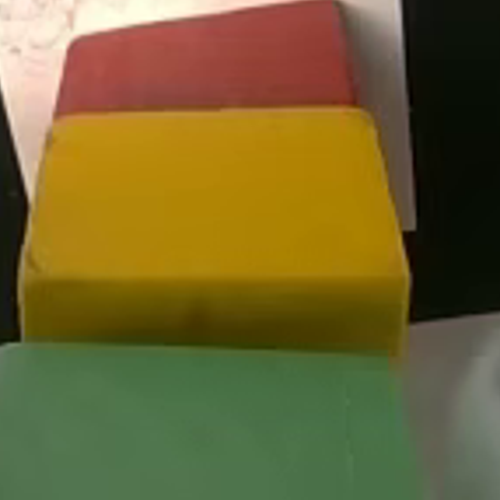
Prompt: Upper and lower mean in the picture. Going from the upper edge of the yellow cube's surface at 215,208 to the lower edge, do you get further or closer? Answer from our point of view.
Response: Closer

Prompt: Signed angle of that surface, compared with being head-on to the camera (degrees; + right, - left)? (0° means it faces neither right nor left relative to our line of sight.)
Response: 1

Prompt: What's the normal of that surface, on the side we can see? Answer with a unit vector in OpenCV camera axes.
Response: [0.02, -0.84, -0.54]

